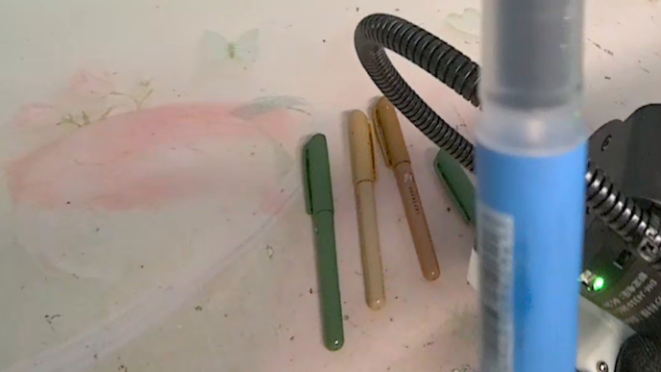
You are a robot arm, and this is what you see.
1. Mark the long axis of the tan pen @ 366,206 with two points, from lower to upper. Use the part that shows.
376,308 and 357,109
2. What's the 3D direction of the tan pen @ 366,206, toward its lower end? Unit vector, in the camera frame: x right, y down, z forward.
[0.08, 0.86, -0.50]
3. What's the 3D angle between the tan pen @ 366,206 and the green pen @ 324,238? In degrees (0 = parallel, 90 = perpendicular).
3°
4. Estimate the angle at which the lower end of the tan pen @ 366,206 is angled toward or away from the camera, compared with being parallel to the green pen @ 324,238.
away by 2°
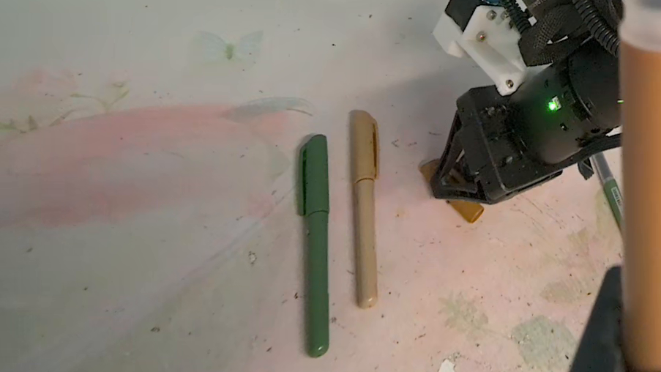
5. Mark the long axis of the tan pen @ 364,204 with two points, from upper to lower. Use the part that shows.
363,110 and 365,308
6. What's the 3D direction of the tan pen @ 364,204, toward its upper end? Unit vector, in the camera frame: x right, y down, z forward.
[-0.04, -0.86, 0.50]
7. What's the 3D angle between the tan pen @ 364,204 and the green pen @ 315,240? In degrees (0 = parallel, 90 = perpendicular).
3°
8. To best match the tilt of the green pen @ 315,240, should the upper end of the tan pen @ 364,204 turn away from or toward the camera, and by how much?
turn it toward the camera by 1°
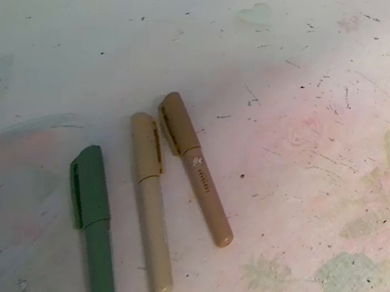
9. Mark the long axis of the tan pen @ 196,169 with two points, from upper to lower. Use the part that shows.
165,95 and 227,245
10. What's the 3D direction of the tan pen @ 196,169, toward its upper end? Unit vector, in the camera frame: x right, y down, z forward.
[-0.36, -0.80, 0.48]
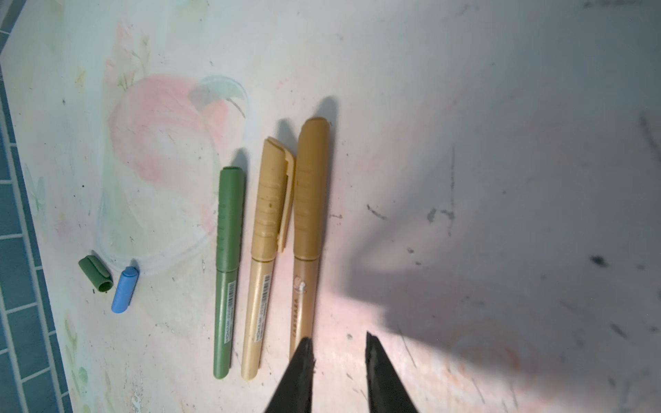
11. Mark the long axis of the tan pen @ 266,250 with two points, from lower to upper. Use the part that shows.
246,379 and 282,140
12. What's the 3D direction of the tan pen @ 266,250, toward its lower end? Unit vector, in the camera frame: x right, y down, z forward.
[-0.22, 0.94, 0.24]
